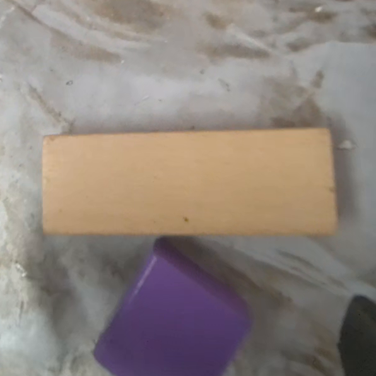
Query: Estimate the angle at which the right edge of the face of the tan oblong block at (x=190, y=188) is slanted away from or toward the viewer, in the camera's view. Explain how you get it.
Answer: Normal (right, down, forward): [-0.02, 0.15, -0.99]
Result: toward by 1 degree
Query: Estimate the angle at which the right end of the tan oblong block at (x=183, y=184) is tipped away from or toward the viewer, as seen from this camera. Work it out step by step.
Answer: Ends: right (x=336, y=184); left (x=41, y=185)
Axis, left to right (right, down, forward): [1.00, -0.02, -0.02]
Result: toward by 2 degrees
